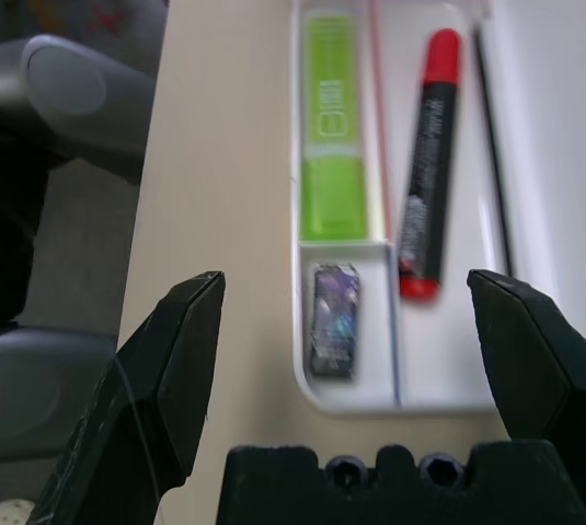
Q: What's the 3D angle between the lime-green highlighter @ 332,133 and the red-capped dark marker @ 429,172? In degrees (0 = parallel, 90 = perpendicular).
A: 11 degrees
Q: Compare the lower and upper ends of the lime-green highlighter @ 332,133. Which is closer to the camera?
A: the lower end
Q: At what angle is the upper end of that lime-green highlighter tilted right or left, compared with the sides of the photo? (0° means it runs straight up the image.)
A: 2 degrees left
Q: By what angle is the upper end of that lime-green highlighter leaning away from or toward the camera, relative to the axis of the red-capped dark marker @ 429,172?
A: 0 degrees
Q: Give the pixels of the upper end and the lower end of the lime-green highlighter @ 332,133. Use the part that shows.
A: 328,12 and 335,239
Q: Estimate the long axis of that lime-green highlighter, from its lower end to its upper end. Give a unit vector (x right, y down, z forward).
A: (-0.01, -0.97, 0.24)
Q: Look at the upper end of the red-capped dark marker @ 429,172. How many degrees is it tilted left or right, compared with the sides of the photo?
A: 6 degrees right
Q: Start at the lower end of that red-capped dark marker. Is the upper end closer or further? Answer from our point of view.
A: further
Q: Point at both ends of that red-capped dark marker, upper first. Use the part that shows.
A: 445,30 and 415,299
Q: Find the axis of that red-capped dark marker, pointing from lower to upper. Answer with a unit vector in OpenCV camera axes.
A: (0.18, -0.96, 0.23)
